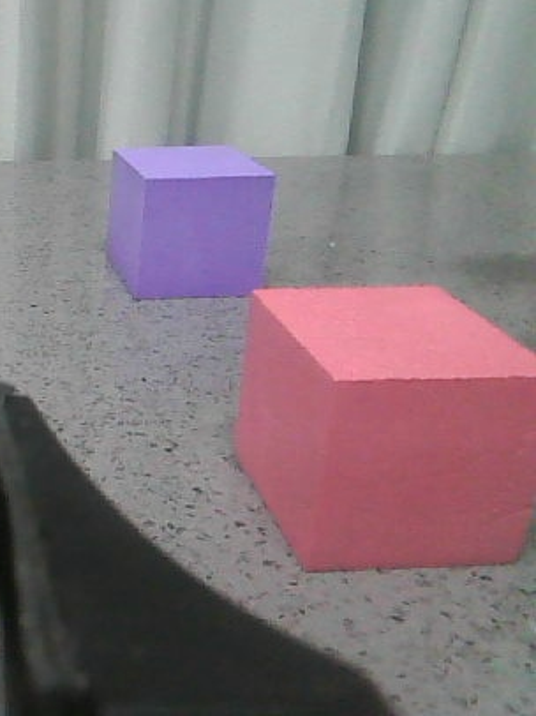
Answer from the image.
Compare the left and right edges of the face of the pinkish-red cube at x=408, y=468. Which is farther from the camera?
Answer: right
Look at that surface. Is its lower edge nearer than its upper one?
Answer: no
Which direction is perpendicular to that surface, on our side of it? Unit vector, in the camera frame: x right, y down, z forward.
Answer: (0.32, 0.45, -0.83)
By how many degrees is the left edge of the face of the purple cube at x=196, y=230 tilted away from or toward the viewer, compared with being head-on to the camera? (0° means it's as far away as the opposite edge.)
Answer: 19° toward
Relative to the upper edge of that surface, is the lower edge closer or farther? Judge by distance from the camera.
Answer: farther
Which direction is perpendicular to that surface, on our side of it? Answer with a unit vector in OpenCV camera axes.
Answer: (0.36, 0.46, -0.81)
